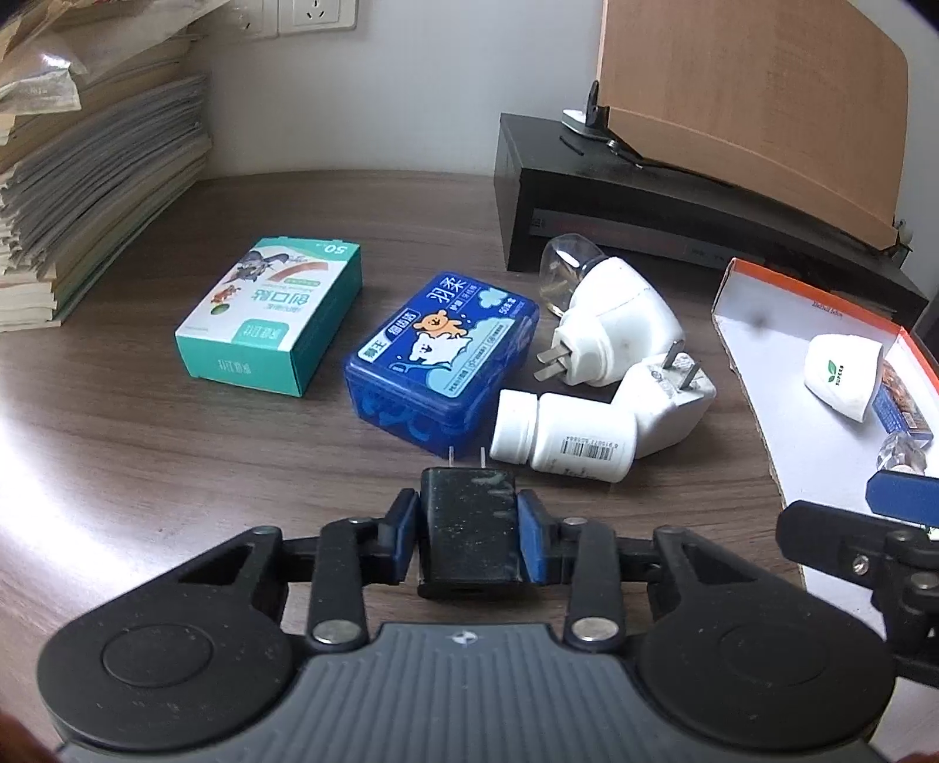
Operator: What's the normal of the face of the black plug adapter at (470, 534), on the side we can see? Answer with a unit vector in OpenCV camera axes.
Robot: [0.04, -0.67, -0.74]
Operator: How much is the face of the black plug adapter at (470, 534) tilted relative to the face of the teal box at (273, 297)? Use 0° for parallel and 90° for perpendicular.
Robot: 4°
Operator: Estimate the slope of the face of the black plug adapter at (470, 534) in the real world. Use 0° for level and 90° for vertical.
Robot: 3°
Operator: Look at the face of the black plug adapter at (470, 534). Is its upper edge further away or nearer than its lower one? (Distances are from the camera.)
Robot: further away
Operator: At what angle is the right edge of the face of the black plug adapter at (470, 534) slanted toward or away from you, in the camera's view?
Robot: 3° away
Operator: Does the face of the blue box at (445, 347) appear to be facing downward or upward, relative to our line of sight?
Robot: up
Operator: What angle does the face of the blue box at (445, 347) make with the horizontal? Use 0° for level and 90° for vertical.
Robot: 0°
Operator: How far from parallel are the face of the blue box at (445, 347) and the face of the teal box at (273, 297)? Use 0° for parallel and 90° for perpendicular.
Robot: 1°
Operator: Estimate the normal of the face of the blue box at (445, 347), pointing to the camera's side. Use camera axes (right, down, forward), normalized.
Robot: [0.09, -0.69, -0.72]
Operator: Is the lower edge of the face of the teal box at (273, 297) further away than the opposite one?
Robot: no
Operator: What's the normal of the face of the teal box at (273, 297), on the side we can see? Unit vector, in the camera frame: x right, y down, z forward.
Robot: [0.10, -0.69, -0.72]
